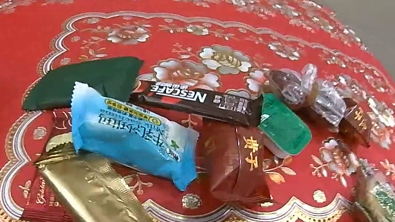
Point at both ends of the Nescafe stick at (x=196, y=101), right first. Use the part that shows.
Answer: (x=261, y=116) and (x=130, y=90)
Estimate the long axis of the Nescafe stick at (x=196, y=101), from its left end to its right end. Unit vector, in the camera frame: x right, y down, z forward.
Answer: (0.96, 0.20, -0.20)
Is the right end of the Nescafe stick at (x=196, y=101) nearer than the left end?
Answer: Yes.
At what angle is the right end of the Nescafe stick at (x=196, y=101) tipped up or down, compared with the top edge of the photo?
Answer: Down by 11°.
